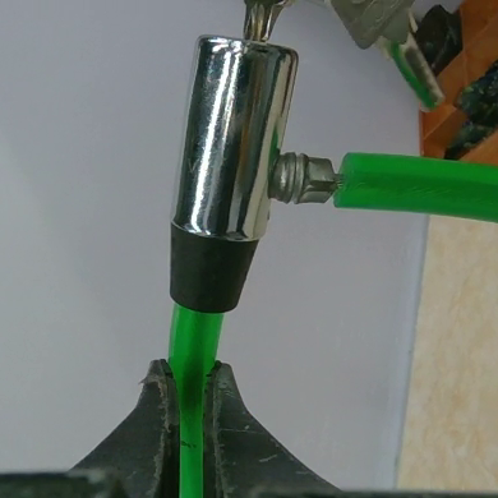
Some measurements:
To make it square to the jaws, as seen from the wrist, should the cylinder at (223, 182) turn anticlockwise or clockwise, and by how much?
turn it anticlockwise by 7 degrees
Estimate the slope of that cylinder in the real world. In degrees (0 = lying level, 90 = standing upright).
13 degrees
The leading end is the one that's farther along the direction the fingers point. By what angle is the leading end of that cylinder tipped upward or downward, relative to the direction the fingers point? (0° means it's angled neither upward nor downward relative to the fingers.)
up by 59 degrees
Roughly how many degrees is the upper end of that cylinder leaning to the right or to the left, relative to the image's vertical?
right by 7 degrees
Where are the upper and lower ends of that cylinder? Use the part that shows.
(241, 39) and (207, 312)
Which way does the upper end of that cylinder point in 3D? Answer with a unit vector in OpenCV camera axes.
x=0.13, y=-0.97, z=-0.21
